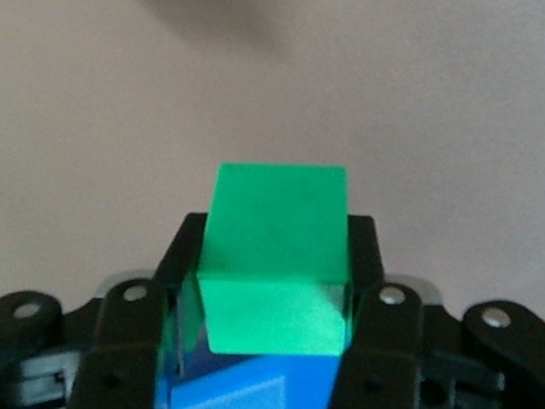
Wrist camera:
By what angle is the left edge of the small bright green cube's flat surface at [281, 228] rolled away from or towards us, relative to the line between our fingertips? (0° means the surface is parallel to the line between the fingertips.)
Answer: 0 deg
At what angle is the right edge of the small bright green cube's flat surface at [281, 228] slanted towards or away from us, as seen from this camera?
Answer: towards us by 4 deg
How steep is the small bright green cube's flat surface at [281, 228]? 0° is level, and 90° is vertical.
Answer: 89 deg
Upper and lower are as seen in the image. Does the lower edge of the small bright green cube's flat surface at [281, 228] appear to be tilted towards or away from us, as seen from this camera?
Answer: towards us
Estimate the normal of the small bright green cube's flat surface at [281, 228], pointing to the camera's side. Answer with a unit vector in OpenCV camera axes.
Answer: (-0.06, -0.68, -0.73)
